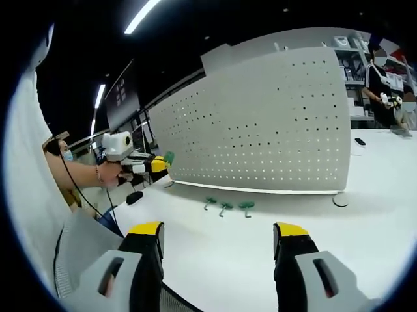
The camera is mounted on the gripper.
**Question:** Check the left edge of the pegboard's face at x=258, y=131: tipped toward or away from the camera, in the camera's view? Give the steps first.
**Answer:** Normal (right, down, forward): x=-0.58, y=0.37, z=-0.72
Result: Away from the camera

